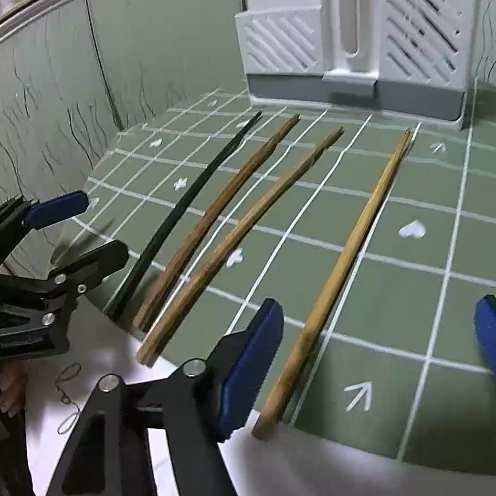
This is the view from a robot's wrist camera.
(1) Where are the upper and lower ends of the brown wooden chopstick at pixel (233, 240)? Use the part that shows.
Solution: (341, 127) and (138, 362)
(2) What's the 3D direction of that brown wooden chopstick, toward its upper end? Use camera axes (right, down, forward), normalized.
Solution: (0.60, -0.70, 0.39)
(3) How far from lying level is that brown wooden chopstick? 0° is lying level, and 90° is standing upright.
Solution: 0 degrees.
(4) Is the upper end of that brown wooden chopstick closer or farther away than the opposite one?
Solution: Farther away.
